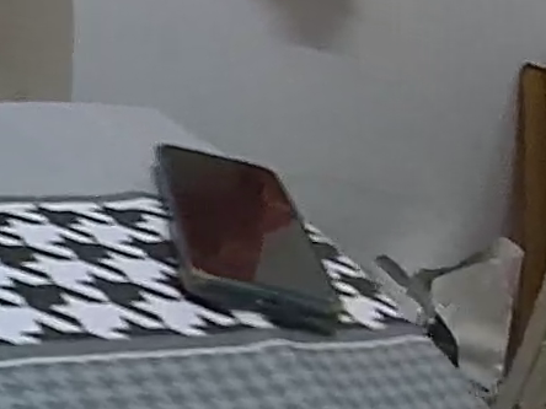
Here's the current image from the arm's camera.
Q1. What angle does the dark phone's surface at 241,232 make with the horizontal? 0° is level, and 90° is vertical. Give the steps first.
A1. Normal (right, down, forward): (0.26, -0.90, -0.35)
Up: (0.26, -0.91, -0.33)
Result: 1 degree

